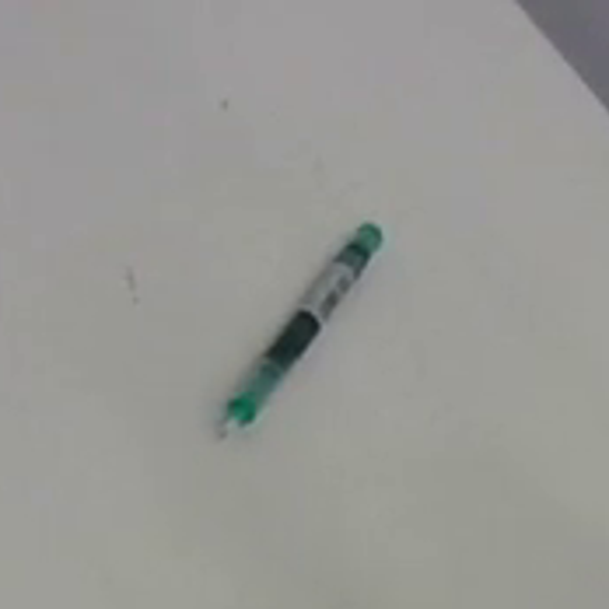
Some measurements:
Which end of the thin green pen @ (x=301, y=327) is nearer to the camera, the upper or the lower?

Lower

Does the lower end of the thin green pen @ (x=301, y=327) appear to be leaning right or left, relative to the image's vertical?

Left

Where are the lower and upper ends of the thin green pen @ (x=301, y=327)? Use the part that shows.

(x=229, y=428) and (x=375, y=224)

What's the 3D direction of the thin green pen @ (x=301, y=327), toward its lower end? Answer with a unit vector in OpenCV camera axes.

x=-0.41, y=0.52, z=-0.75

